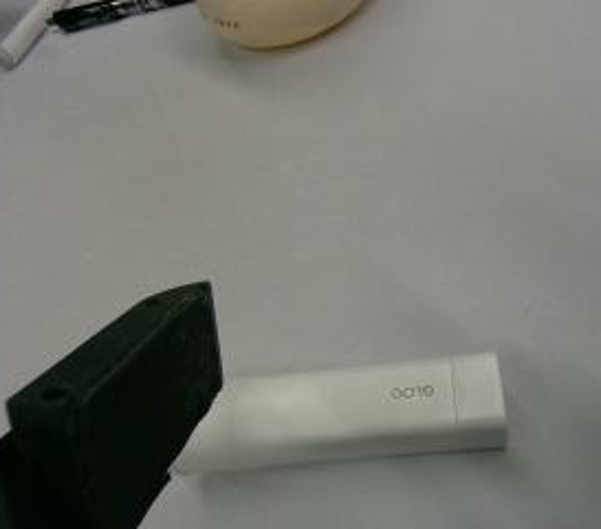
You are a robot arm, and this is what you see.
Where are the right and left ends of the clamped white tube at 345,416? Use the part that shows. 503,397 and 172,436
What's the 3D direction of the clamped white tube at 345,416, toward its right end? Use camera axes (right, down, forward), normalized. x=0.92, y=-0.17, z=-0.37
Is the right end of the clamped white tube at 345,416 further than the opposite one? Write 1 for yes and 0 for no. 0
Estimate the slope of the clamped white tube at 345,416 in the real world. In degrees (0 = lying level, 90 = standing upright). 1 degree.
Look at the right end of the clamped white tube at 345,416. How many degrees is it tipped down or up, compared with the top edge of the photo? Up by 7 degrees.
